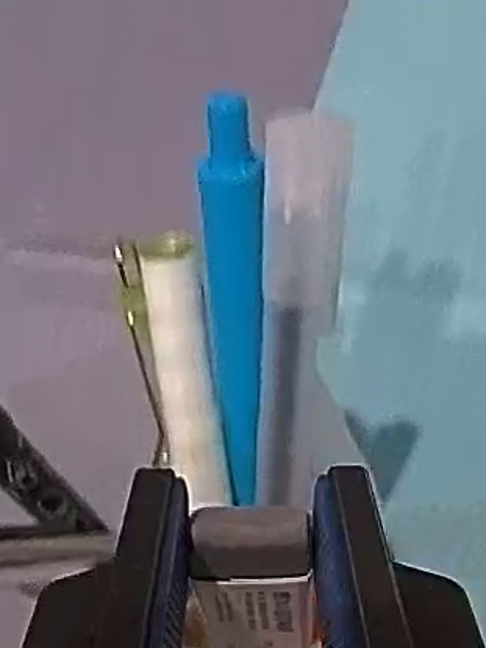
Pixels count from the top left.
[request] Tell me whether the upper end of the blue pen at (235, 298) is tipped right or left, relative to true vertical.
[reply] Right.
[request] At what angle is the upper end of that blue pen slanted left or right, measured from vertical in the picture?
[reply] 1° left.
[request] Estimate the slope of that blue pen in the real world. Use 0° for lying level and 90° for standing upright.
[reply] 60°.
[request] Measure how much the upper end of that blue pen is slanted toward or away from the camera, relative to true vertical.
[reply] 25° away.
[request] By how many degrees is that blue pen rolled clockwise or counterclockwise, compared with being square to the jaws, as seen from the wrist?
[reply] 1° counterclockwise.
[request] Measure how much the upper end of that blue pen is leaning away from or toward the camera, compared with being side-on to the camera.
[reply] 27° toward.
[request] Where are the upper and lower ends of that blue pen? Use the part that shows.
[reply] (230, 92) and (240, 503)
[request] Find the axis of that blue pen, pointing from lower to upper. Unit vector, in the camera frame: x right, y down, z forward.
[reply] x=-0.02, y=-0.89, z=-0.46
